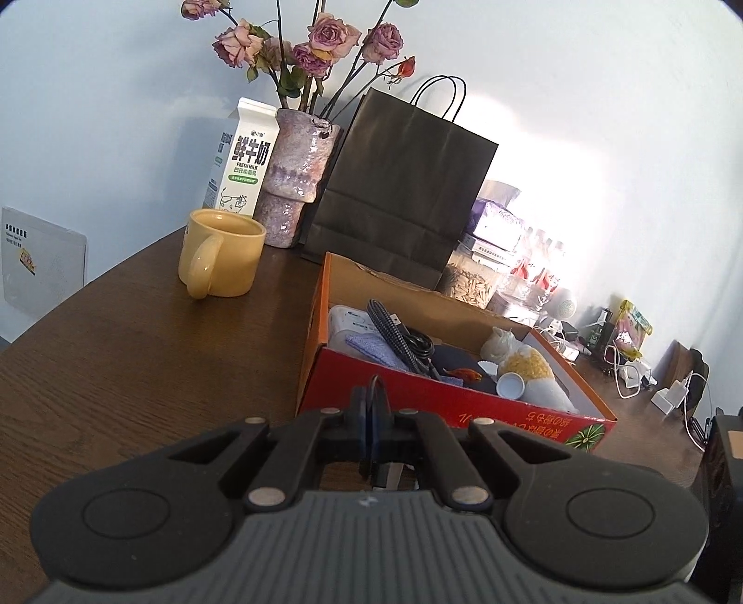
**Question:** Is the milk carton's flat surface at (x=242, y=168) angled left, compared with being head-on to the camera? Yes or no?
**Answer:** no

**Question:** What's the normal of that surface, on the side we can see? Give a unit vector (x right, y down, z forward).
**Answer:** (0.63, 0.48, -0.61)

